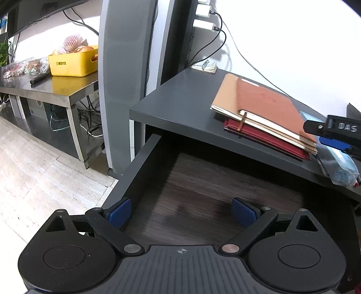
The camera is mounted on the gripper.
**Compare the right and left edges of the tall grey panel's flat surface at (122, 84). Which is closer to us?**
right

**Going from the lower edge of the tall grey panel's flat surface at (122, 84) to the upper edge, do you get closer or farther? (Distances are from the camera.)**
closer

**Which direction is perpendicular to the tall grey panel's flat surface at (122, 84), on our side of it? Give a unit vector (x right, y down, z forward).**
(-0.30, 0.56, -0.77)

